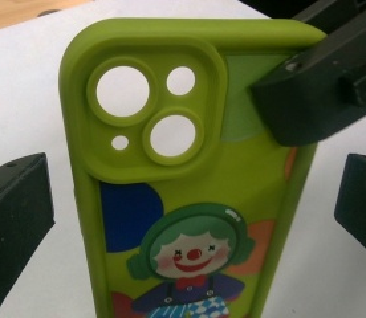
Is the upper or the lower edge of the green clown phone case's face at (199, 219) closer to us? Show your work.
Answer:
Normal (right, down, forward): (0.26, 0.51, -0.82)
Result: Upper
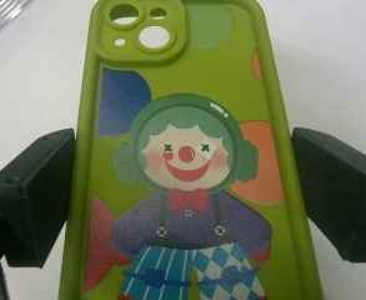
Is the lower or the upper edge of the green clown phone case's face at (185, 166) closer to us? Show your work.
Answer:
Normal (right, down, forward): (0.05, -0.36, -0.93)
Result: Lower
